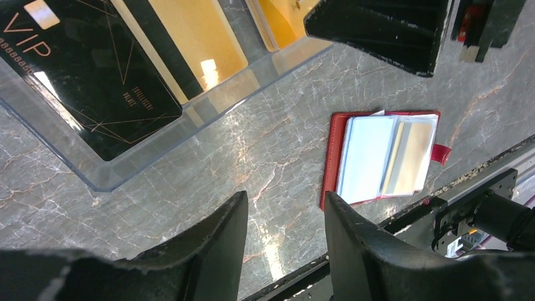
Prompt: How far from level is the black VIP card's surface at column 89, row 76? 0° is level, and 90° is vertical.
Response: 1°.

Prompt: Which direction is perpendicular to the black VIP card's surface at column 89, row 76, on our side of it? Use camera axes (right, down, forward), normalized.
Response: [0.42, 0.32, -0.85]

